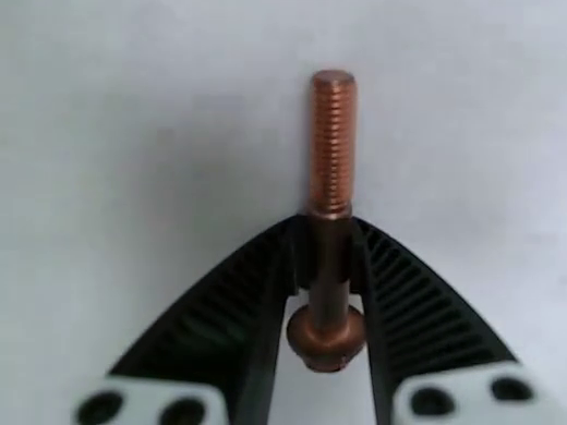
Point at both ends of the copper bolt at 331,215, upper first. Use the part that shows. 335,70 and 325,371
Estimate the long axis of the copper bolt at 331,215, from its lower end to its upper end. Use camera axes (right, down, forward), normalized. x=-0.01, y=-0.88, z=-0.48
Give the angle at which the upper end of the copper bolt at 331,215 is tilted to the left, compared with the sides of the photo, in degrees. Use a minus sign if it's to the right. -2
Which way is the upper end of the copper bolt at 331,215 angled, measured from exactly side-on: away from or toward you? Toward me.
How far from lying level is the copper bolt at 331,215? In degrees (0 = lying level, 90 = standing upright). 7 degrees.
